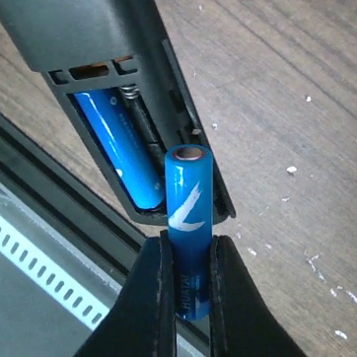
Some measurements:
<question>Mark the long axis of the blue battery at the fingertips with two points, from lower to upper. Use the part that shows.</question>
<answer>(x=194, y=320) and (x=184, y=145)</answer>
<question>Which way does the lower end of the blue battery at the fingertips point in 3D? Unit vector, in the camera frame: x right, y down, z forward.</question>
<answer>(0.06, 0.87, 0.49)</answer>
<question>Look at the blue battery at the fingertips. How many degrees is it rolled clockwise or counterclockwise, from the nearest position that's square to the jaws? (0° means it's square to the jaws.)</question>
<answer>CCW by 2°.</answer>
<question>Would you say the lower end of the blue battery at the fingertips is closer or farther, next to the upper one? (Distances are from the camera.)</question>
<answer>Farther.</answer>
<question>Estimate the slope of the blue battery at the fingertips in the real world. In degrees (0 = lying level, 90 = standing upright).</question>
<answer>3°.</answer>
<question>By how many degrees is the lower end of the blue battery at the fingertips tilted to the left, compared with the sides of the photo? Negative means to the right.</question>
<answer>-3</answer>
